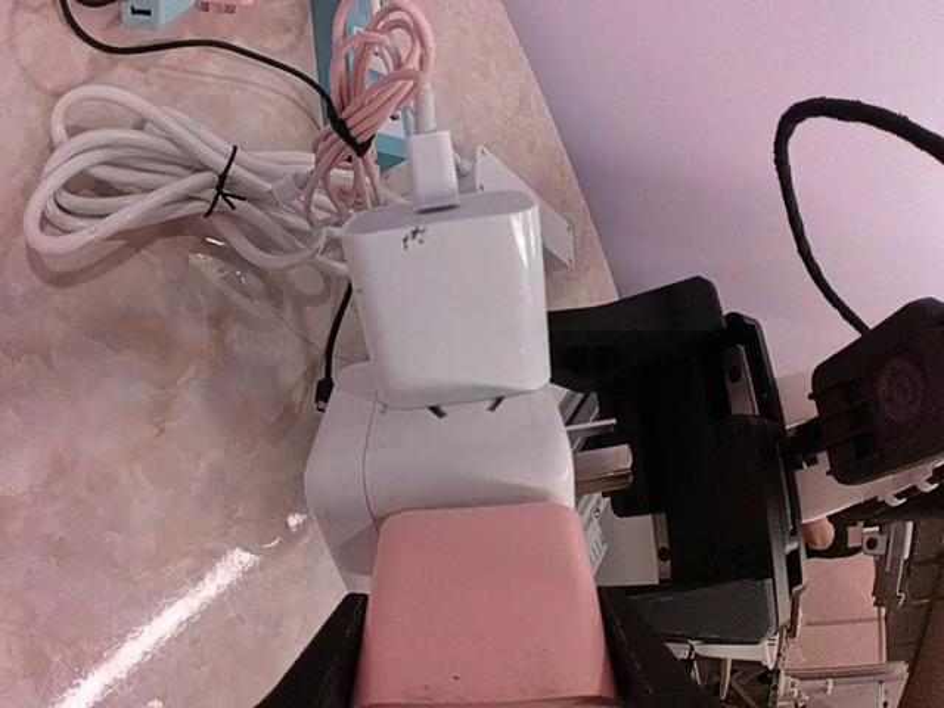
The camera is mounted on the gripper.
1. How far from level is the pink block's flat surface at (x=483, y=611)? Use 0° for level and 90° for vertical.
70°
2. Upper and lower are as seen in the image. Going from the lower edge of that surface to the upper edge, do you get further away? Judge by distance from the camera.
yes
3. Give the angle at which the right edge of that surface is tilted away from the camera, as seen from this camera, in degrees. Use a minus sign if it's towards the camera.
-6
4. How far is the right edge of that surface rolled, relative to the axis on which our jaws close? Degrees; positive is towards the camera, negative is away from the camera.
4
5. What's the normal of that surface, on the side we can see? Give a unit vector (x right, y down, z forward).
[-0.10, -0.88, -0.47]
